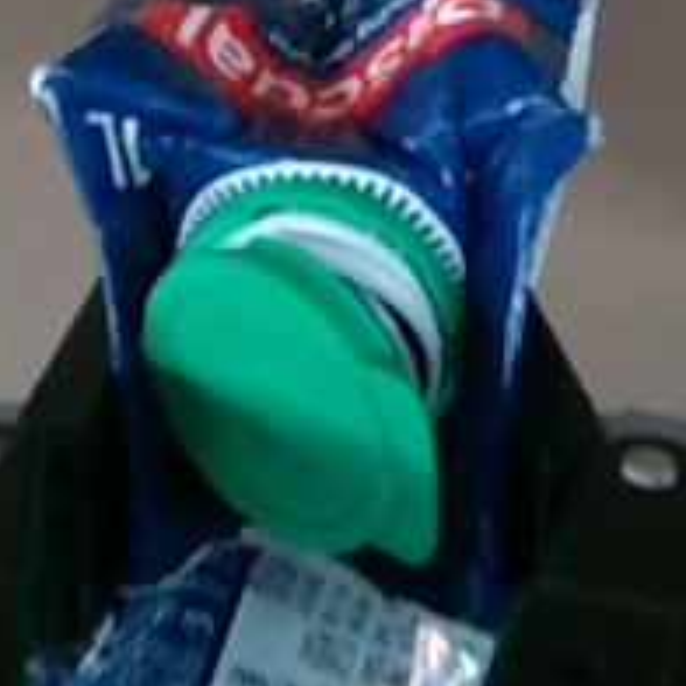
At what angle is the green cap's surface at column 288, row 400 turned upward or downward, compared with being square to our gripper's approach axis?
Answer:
downward by 2 deg
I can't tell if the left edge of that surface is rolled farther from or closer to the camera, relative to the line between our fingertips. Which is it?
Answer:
farther from the camera
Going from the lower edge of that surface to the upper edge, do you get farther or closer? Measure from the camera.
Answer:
closer
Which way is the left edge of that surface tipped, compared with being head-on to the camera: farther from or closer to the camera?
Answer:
farther from the camera
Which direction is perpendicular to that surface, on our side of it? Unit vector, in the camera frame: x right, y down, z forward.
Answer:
x=-0.47, y=0.43, z=-0.77
